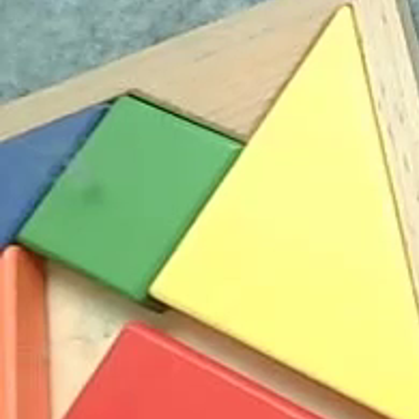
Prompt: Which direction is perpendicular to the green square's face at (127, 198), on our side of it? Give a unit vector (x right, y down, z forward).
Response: x=-0.57, y=-0.39, z=-0.72

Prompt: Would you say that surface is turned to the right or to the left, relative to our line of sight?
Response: Left.

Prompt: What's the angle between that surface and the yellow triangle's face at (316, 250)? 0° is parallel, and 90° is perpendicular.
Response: 2 deg.

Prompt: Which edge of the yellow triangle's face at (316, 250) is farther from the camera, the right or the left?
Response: Left.

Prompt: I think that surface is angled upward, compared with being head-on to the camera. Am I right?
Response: Yes.

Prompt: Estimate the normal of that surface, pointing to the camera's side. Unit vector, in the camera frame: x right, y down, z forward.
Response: x=-0.54, y=-0.39, z=-0.74

